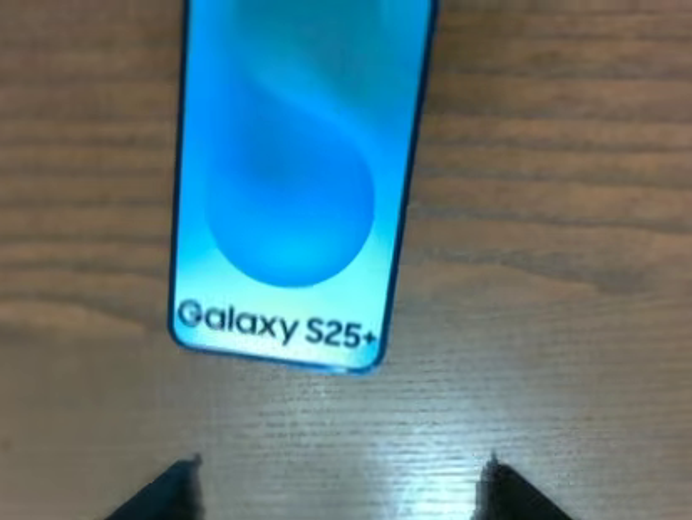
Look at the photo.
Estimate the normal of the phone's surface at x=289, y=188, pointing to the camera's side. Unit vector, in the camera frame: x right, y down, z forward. (-0.04, 0.18, -0.98)
